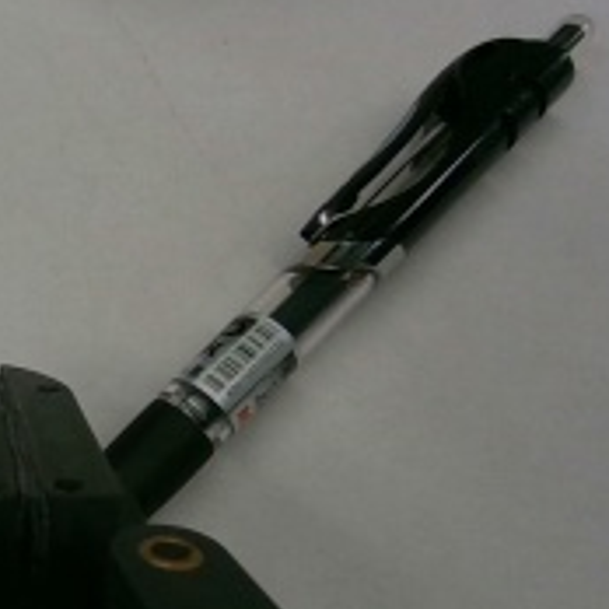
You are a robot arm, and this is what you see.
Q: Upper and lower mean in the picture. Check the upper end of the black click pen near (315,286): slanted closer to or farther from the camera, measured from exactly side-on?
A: Farther from the camera
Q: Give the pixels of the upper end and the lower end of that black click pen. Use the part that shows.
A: (567,9) and (126,495)
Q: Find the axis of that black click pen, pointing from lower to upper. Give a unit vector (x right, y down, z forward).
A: x=0.55, y=-0.67, z=0.50
